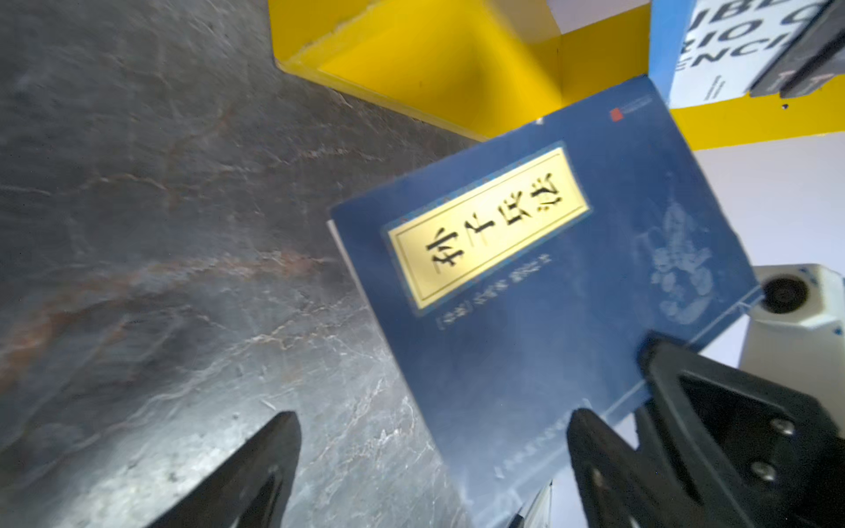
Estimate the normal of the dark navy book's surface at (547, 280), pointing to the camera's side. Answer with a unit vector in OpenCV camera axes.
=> (0.24, -0.08, -0.97)
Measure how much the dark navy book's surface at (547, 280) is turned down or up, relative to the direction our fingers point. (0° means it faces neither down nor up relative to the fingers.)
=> 32 degrees up
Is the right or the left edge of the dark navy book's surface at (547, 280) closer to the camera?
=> left
